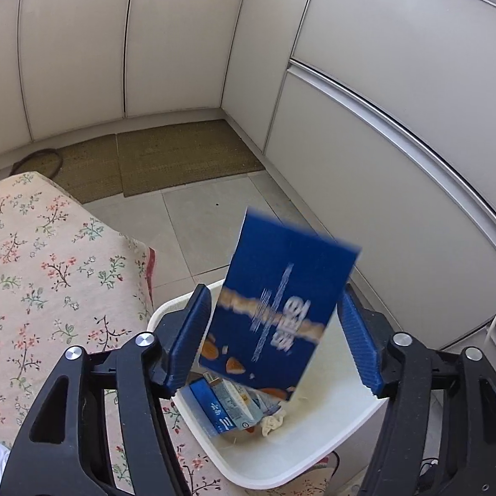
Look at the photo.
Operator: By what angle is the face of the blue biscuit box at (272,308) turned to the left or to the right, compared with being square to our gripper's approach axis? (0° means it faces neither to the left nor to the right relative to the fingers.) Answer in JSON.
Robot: {"direction": "left", "degrees": 11}
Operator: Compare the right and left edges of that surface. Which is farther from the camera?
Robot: the left edge
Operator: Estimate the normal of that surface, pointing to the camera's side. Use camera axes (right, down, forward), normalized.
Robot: x=-0.27, y=-0.01, z=-0.96
